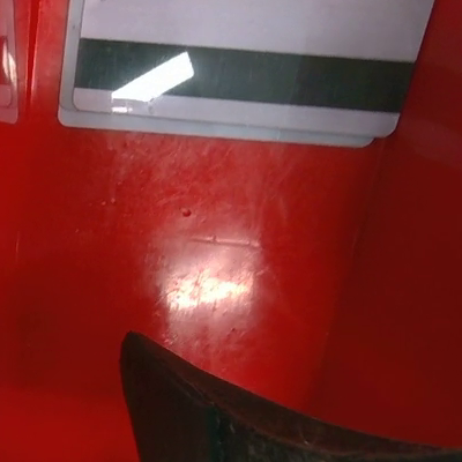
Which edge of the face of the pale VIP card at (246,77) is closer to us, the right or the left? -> left
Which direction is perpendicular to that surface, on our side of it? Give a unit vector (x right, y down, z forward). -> x=0.32, y=0.22, z=-0.92
